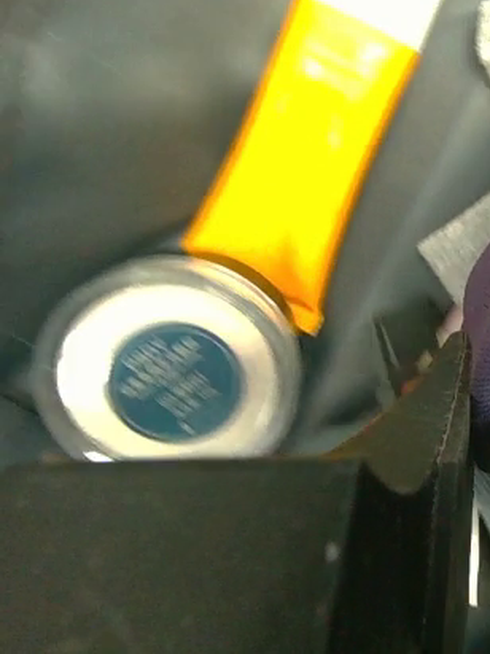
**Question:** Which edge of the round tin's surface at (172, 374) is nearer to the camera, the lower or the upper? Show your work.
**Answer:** Normal (right, down, forward): (-0.14, 0.34, -0.93)
Result: The upper edge.

